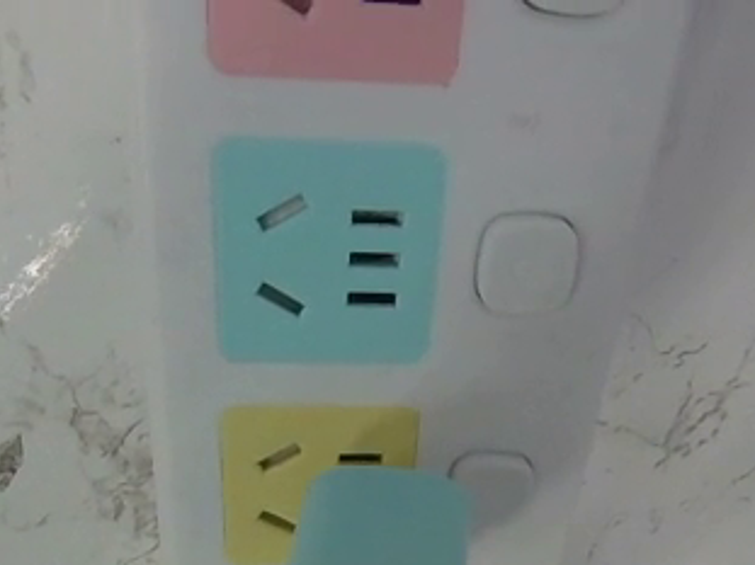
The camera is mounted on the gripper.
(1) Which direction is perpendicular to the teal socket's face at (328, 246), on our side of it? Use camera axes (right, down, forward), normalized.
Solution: (0.13, 0.35, -0.93)
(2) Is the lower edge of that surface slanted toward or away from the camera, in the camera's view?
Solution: Away.
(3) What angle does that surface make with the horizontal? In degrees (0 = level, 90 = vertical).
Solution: 1 deg.
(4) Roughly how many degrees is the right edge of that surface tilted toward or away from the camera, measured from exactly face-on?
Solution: 5 deg away.
